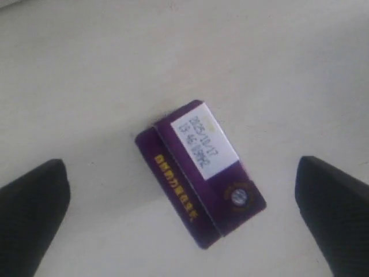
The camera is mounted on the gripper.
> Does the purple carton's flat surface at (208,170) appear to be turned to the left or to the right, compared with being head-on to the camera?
right
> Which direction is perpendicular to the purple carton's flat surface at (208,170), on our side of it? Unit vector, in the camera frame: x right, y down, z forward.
[0.08, 0.01, -1.00]
